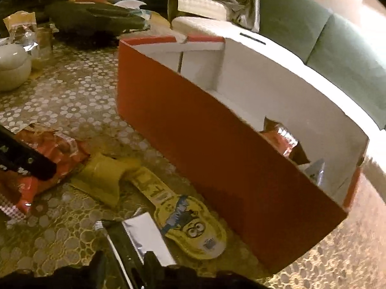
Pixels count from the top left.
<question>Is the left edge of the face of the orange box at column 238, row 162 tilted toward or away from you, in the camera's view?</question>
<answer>Away from me</answer>
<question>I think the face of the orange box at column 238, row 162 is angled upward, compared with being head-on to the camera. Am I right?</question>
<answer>Nope</answer>
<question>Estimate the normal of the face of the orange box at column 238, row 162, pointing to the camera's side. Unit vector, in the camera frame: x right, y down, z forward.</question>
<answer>(-0.71, 0.35, -0.61)</answer>
